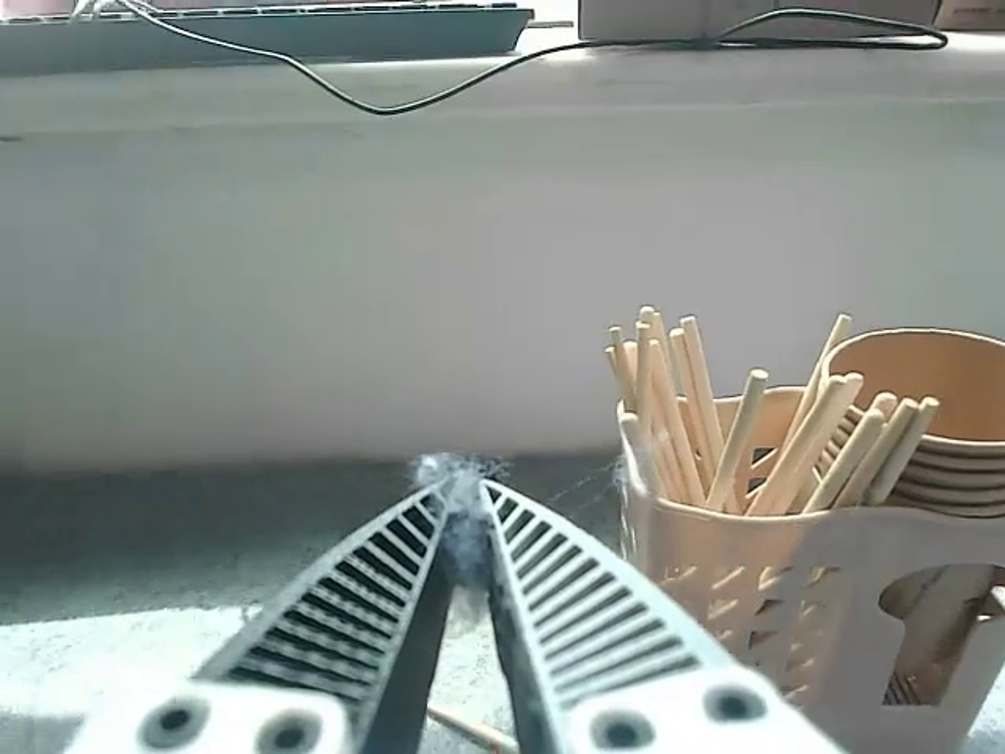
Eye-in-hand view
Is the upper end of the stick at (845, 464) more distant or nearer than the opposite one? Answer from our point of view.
nearer

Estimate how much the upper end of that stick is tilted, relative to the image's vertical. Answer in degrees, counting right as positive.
34

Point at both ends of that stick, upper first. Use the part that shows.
(881, 410) and (810, 517)

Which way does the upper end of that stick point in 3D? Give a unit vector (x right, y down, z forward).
[0.26, -0.82, -0.51]

